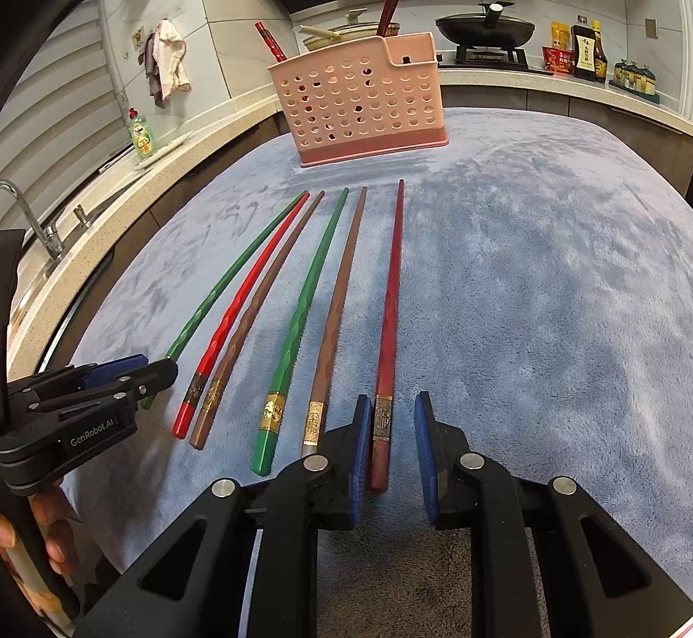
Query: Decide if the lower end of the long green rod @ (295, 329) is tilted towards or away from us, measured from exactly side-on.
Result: Towards
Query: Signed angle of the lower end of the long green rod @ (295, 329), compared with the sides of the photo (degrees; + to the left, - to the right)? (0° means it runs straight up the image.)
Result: 17
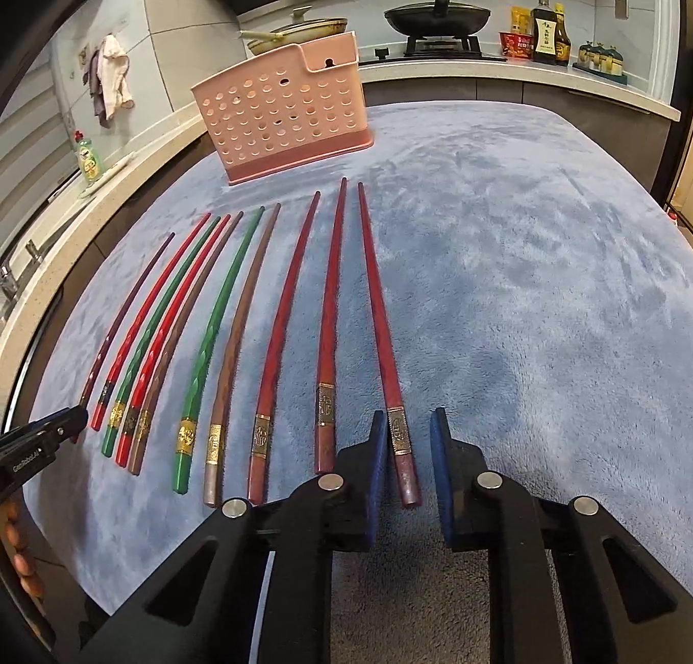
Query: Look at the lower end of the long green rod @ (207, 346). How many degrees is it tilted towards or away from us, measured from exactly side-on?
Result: 39 degrees towards
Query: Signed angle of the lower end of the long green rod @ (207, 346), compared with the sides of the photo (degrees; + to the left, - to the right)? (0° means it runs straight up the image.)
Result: 16
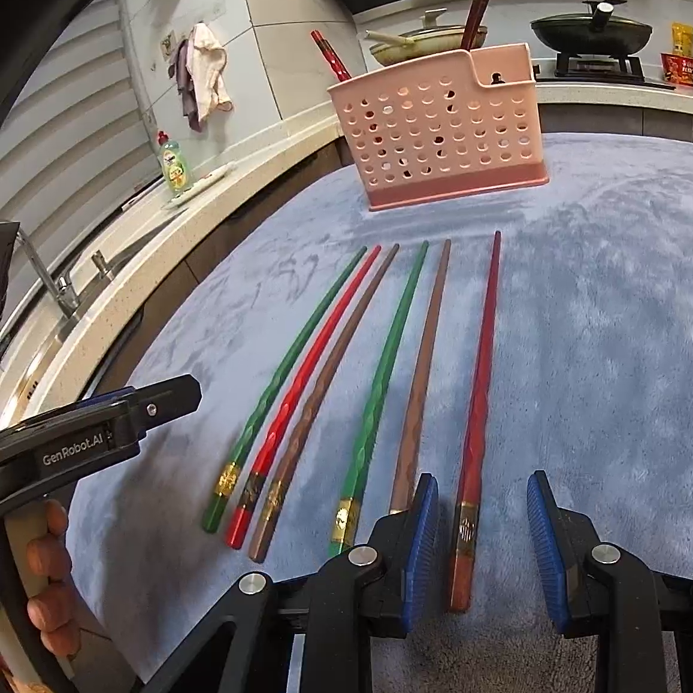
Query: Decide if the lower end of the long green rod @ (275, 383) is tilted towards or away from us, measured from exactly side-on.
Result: Towards
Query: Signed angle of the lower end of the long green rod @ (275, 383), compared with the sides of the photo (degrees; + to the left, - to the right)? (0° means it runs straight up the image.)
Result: 29
